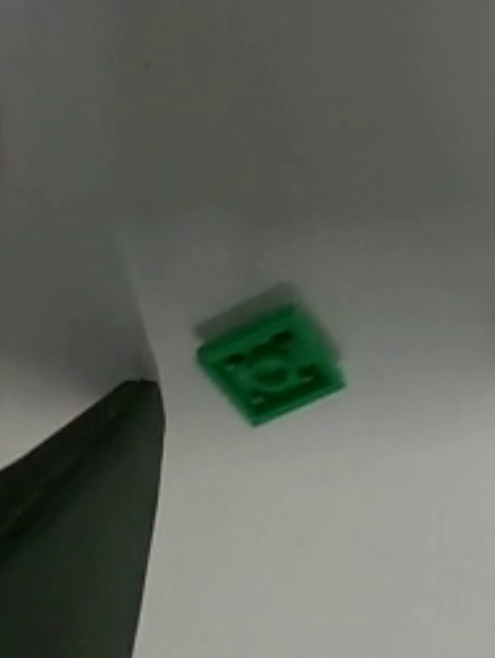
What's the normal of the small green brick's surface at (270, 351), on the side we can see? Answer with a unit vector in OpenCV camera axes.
[0.05, 0.65, -0.76]
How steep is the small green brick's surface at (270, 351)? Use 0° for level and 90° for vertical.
2°
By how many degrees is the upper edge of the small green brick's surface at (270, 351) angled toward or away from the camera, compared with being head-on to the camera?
42° toward
